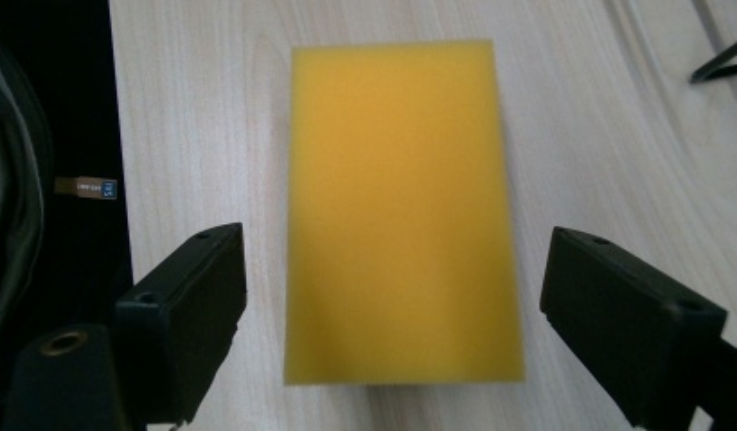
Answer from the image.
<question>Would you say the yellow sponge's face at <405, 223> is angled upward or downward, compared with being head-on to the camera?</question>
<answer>Up</answer>
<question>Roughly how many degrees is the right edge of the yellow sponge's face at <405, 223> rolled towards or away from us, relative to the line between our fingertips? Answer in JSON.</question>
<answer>{"direction": "towards", "degrees": 3}</answer>
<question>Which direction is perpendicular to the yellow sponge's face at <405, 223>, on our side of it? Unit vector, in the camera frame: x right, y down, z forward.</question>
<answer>[-0.02, -0.20, -0.98]</answer>
